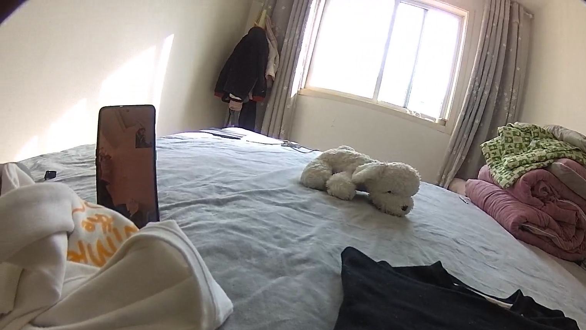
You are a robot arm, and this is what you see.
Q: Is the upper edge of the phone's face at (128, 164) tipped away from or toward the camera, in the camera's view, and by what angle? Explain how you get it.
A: Normal (right, down, forward): x=0.61, y=-0.22, z=-0.76
Result: Away by 16°.
